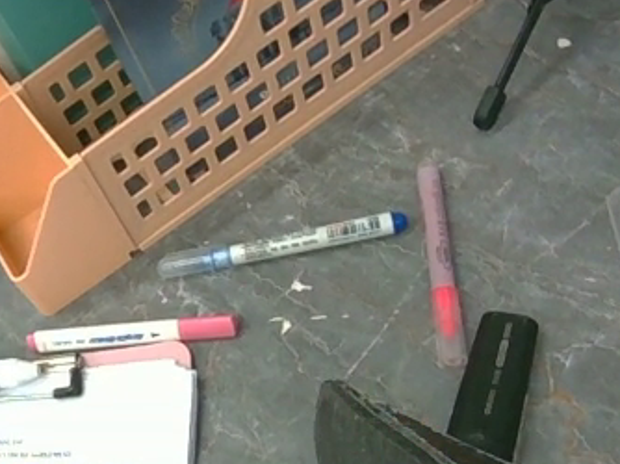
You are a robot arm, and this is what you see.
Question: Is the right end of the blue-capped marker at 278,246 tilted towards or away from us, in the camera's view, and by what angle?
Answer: 8° towards

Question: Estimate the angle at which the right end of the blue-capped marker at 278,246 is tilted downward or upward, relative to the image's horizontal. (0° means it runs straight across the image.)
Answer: 11° up

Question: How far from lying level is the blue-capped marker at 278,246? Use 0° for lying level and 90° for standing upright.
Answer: 1°

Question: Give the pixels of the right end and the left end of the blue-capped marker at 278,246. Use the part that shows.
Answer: 407,220 and 158,270

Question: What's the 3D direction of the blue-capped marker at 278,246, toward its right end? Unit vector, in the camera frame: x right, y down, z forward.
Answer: [0.98, -0.20, -0.09]

